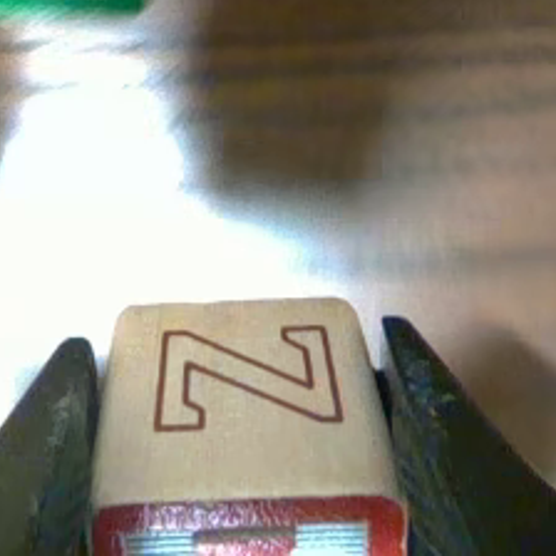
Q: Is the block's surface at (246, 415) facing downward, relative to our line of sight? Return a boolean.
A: false
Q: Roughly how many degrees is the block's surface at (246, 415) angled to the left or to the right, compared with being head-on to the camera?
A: 2 deg to the right
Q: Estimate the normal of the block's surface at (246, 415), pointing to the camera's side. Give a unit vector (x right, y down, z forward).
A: (0.04, -0.78, -0.63)
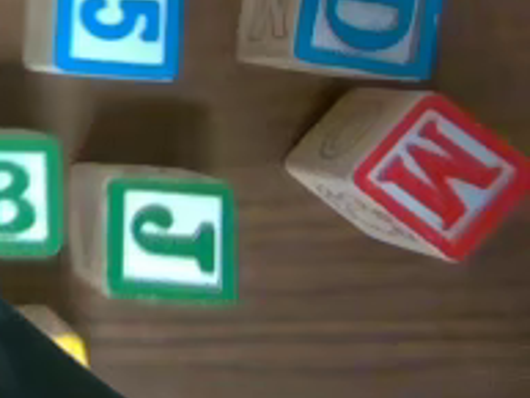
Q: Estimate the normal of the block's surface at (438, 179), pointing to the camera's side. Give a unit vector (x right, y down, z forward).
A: (0.41, 0.11, -0.91)
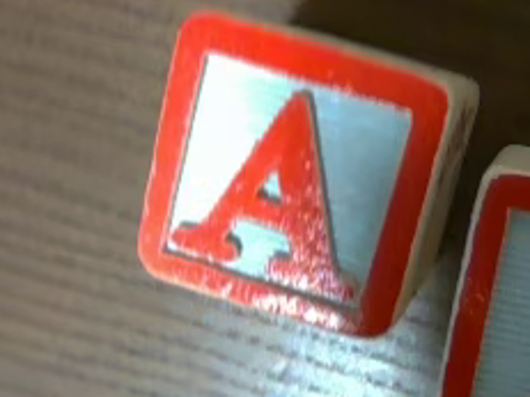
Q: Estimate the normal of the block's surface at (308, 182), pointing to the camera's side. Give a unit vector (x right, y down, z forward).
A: (-0.36, 0.14, -0.92)
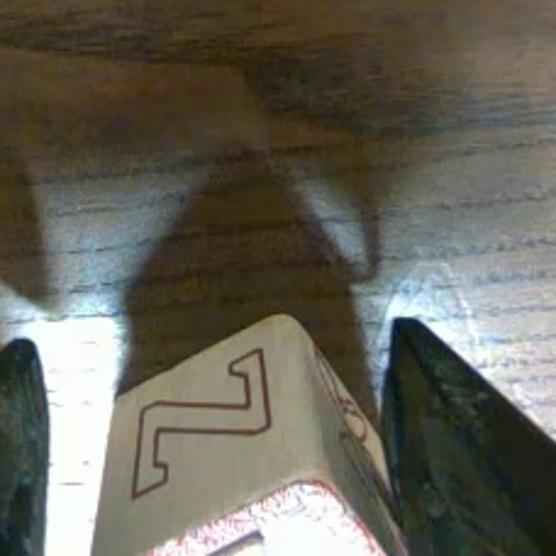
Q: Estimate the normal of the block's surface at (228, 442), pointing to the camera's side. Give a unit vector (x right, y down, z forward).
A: (-0.42, -0.76, -0.50)
